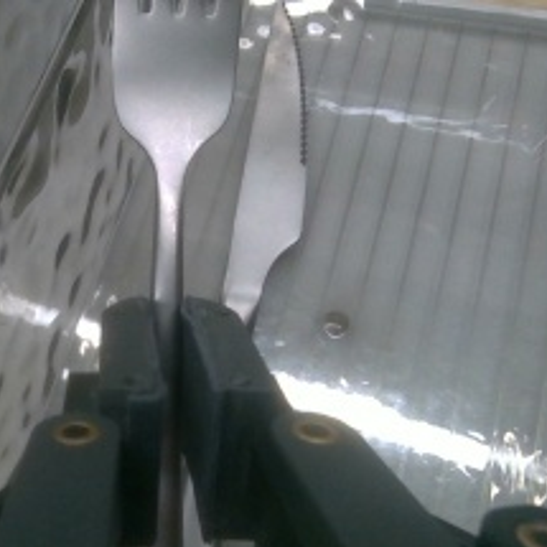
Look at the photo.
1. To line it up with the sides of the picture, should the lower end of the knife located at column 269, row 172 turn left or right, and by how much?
turn it 8° right
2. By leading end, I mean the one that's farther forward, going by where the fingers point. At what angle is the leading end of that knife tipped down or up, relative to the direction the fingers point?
56° up
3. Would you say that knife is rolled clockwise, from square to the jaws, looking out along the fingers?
yes
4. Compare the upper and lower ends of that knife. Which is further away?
the upper end
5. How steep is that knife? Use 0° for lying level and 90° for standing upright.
0°
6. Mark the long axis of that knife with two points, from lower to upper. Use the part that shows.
column 249, row 320 and column 292, row 4
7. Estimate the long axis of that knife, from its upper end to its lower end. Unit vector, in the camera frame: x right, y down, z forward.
[-0.11, 0.92, -0.38]
